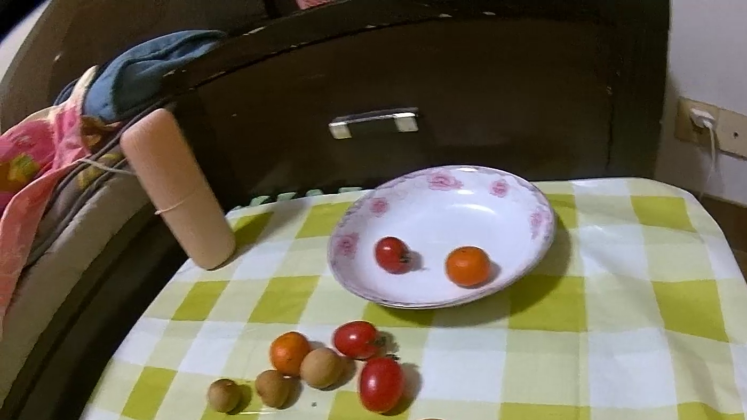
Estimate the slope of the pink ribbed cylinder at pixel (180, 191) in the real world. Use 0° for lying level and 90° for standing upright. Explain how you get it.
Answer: Ends: lower (221, 265); upper (144, 116)
Axis, upper to lower (right, down, forward): (0.21, 0.84, 0.51)
Up: (-0.28, -0.82, -0.51)
Result: 86 degrees
